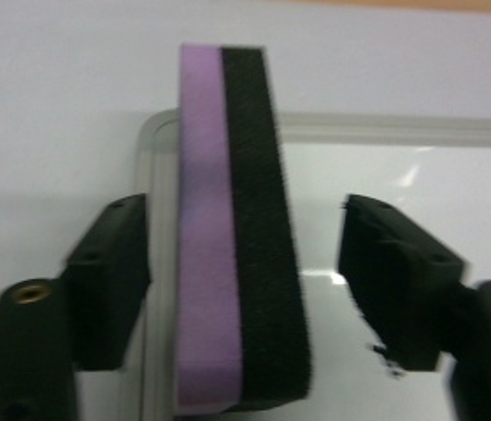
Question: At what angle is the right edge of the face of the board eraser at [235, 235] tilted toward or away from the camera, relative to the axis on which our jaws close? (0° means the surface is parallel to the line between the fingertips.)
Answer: 3° away from the camera

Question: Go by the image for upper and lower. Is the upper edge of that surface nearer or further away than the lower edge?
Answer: further away

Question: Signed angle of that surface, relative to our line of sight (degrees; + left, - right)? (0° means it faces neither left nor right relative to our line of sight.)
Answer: -7

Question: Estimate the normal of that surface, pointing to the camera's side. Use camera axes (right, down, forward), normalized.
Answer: x=0.13, y=-0.51, z=-0.85

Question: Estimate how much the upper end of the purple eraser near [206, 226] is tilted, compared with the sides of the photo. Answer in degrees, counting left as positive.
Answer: 2

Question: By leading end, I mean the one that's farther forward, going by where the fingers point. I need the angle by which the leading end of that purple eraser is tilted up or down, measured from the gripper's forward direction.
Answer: 41° up

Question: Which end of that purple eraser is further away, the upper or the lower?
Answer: the upper end

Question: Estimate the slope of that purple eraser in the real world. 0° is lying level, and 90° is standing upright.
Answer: 0°

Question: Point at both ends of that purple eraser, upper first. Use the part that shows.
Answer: [199, 46] and [212, 413]

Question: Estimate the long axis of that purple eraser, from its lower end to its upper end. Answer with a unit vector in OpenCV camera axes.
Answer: x=-0.08, y=-0.86, z=0.50

